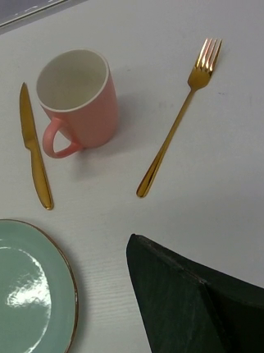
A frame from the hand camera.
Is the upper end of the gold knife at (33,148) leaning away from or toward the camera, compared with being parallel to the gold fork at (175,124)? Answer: away
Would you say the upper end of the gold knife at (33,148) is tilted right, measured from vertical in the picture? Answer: nope
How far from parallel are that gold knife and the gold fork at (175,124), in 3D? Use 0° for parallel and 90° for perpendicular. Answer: 43 deg
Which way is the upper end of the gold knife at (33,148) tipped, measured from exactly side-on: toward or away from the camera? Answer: away
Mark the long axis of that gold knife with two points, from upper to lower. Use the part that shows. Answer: (19,84) and (46,210)
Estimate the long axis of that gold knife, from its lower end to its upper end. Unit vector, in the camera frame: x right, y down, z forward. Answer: x=-0.30, y=-0.85, z=0.43
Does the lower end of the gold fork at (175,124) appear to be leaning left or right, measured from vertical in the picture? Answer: left
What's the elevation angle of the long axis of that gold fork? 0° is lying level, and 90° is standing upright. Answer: 1 deg
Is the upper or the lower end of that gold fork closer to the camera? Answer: the lower end
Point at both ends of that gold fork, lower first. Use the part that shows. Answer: (139,197) and (218,39)
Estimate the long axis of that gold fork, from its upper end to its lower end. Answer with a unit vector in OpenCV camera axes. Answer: x=-0.42, y=0.85, z=-0.31
